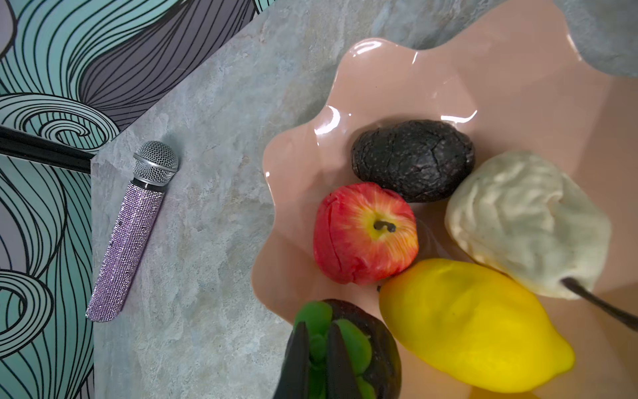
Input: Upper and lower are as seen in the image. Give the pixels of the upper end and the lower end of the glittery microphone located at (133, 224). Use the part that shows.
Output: (163, 143) and (98, 321)
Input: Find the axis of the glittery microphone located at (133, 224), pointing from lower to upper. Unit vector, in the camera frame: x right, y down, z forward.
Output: x=0.40, y=-0.92, z=-0.02
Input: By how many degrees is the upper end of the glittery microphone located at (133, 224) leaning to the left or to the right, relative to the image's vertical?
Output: 20 degrees right.
